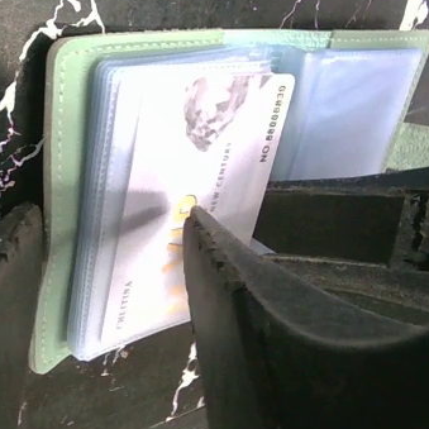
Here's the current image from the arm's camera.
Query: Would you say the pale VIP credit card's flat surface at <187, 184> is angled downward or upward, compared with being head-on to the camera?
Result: Down
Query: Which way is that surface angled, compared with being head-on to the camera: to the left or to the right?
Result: Right
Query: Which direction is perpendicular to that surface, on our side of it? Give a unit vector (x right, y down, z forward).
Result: [0.64, 0.48, -0.60]
